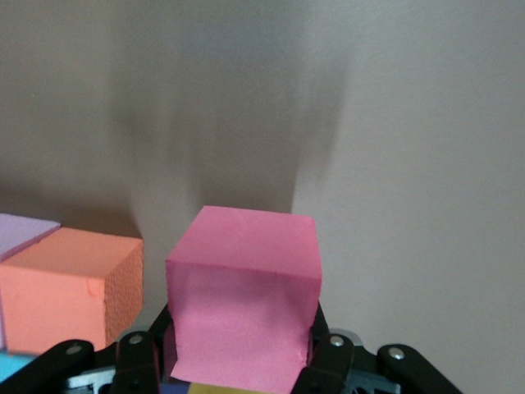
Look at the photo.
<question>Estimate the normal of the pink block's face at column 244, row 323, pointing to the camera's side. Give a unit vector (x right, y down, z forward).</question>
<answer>[-0.09, 0.31, -0.95]</answer>
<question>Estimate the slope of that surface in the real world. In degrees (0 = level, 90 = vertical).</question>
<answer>4 degrees.</answer>
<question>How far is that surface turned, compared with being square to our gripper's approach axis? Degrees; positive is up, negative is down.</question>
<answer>-14</answer>
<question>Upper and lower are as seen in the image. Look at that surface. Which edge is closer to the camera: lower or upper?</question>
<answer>The upper edge.</answer>
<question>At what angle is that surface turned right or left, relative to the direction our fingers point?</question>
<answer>Left by 5 degrees.</answer>
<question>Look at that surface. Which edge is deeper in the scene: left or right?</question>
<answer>The left edge.</answer>
